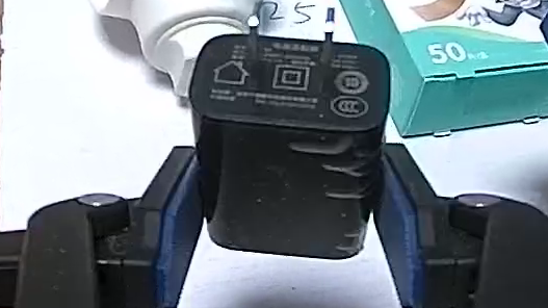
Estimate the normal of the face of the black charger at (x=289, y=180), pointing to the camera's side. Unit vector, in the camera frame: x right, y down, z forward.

[-0.16, 0.70, -0.69]

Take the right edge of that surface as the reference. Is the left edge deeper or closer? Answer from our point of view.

Deeper

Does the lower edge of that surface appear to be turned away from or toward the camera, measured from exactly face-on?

Away

